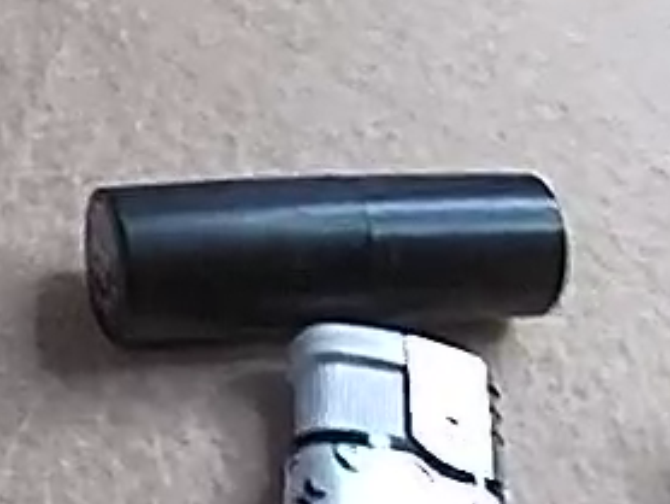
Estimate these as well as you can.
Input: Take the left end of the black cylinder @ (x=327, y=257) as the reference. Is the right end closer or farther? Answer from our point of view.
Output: Farther
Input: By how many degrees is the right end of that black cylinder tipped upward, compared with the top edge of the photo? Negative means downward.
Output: 3
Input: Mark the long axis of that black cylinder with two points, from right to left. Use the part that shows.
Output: (x=567, y=247) and (x=86, y=275)
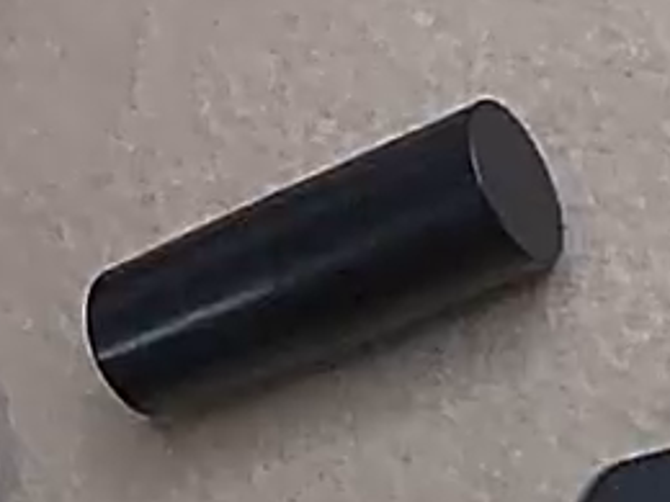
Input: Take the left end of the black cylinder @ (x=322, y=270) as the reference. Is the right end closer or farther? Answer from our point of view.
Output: Closer
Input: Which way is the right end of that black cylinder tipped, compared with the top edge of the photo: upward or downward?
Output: Up
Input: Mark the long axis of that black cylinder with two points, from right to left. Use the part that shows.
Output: (x=551, y=175) and (x=96, y=364)
